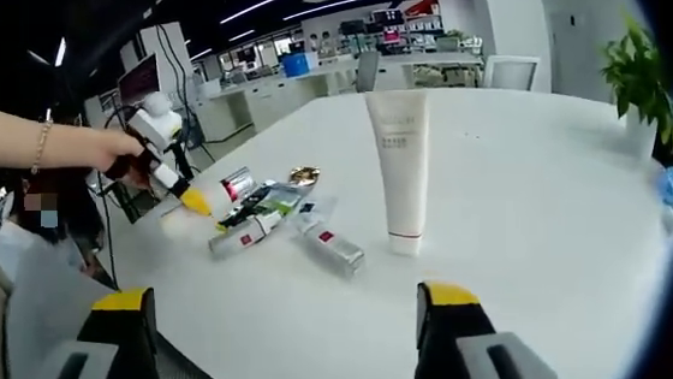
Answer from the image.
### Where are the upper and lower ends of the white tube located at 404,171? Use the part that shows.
393,89 and 406,254

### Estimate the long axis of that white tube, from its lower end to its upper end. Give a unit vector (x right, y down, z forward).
[-0.18, -0.88, -0.43]

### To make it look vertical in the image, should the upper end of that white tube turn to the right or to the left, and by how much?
Turn it right by 5 degrees

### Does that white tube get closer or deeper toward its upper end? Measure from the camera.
Closer

